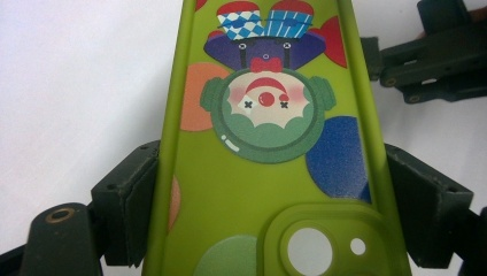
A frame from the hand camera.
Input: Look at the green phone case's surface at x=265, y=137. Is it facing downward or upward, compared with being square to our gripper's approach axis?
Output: Up.
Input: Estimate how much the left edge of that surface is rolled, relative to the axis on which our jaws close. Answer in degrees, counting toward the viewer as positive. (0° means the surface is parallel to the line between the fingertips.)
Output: -3
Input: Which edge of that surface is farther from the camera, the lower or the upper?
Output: Upper.
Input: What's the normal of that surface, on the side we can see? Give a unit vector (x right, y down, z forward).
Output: x=-0.06, y=-0.36, z=-0.93
